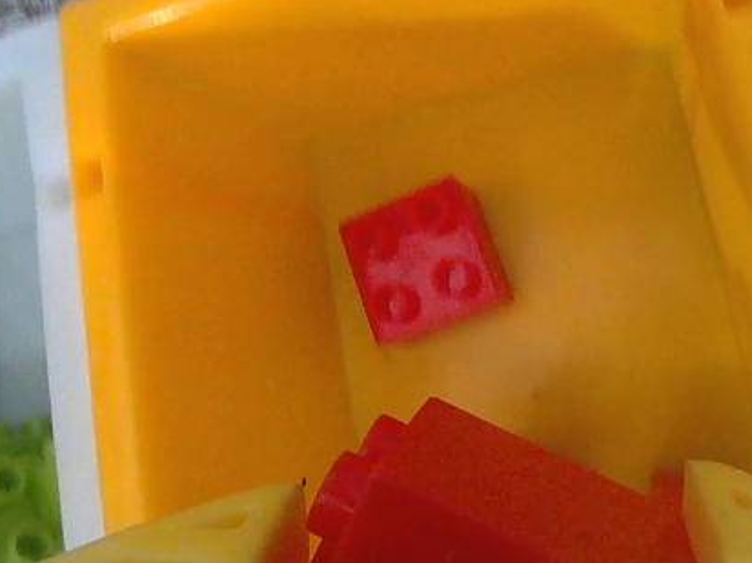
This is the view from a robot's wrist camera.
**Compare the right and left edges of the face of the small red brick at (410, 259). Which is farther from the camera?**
the left edge

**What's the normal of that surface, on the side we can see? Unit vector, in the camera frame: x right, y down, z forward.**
(-0.33, 0.01, -0.94)

